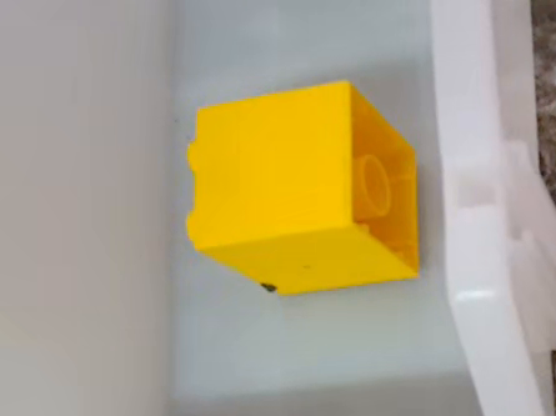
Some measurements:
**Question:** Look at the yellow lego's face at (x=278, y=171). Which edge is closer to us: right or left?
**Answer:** The right edge

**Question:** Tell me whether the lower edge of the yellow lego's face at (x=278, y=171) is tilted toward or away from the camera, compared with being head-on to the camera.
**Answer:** Toward the camera

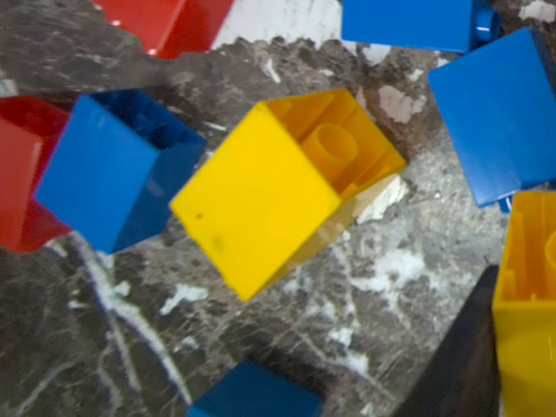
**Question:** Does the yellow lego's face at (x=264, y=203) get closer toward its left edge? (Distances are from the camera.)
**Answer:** No

